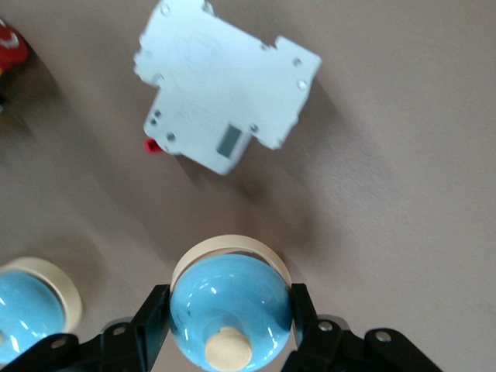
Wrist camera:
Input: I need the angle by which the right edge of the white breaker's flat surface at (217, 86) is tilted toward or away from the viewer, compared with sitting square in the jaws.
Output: 7° toward the viewer
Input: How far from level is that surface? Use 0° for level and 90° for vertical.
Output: 0°
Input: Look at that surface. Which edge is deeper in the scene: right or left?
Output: the left edge
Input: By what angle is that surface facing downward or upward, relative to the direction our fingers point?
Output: 5° downward
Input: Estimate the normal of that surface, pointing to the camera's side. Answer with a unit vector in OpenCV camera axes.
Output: [-0.11, 0.21, -0.97]
